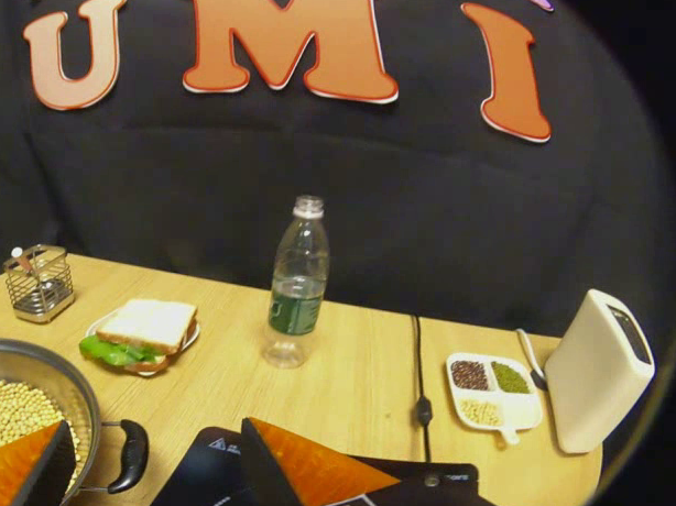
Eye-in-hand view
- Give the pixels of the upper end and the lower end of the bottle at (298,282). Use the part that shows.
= (308,195) and (281,367)
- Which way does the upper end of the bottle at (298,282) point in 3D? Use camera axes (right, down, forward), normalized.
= [0.14, -0.97, -0.22]
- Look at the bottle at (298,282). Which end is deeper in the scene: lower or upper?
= Lower
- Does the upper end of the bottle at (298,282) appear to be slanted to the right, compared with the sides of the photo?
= Yes
